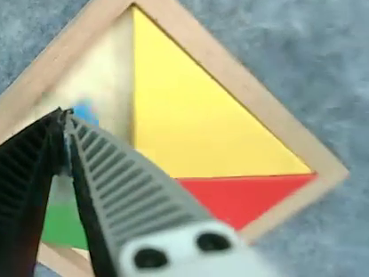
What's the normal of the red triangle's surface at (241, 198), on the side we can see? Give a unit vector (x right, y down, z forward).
[0.19, 0.56, -0.81]
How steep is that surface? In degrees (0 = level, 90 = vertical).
1 degree
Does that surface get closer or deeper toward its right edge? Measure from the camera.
Deeper
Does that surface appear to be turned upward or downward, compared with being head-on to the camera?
Downward
